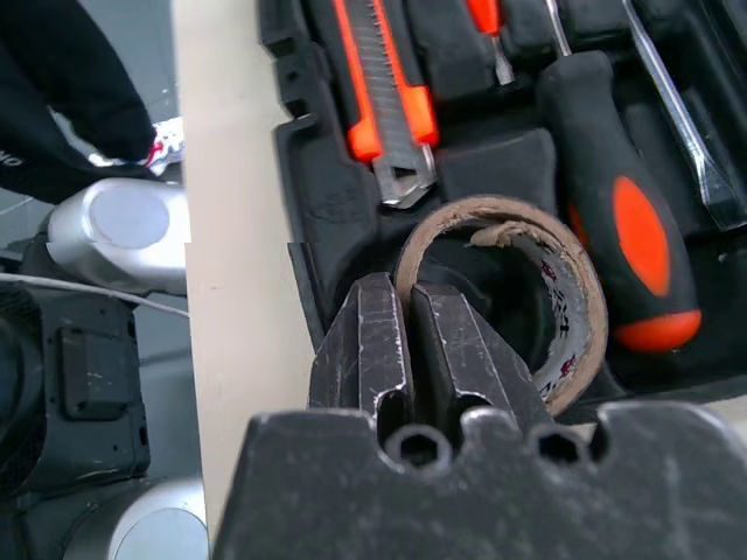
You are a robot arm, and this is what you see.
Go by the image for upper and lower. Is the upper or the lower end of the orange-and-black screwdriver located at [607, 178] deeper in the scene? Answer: Upper
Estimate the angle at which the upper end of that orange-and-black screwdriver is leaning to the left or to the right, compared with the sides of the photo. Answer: 21 deg left
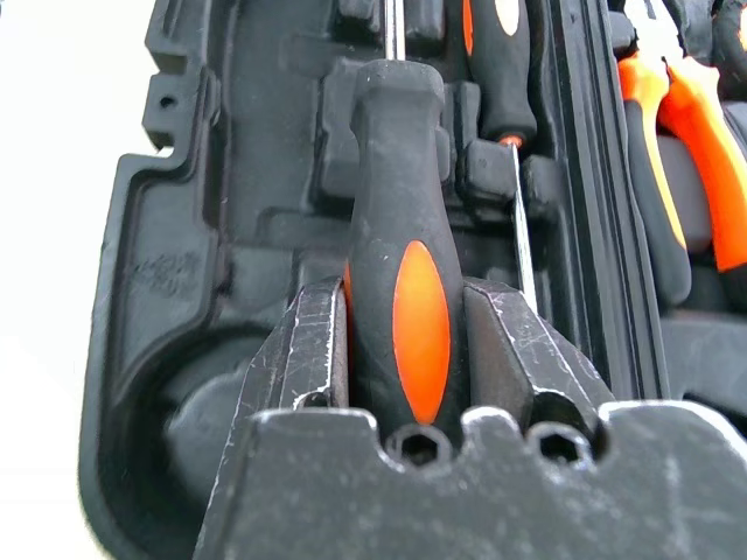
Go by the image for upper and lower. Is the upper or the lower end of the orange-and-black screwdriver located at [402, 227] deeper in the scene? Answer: Upper
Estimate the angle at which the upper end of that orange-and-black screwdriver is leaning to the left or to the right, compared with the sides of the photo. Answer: 3 deg left
